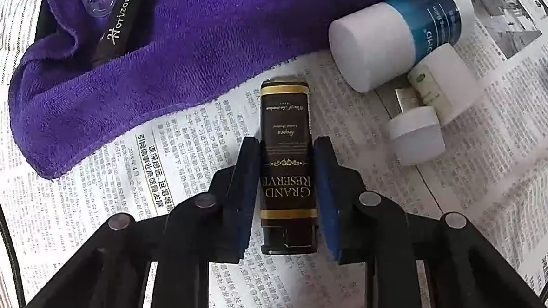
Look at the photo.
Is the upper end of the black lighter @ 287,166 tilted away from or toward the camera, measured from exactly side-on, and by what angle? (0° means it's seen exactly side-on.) Away by 8 degrees.
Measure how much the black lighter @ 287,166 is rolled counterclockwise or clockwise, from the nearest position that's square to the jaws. Counterclockwise by 2 degrees.
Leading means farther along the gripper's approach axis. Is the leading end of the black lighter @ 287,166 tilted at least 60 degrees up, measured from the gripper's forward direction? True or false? False.
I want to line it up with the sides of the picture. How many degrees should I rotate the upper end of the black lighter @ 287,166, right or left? Turn it right by 2 degrees.
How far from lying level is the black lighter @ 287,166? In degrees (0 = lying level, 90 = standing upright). 2 degrees.
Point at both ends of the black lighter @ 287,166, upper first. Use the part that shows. 285,77 and 290,255
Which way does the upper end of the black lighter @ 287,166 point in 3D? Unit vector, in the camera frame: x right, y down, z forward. (-0.01, -0.99, 0.17)
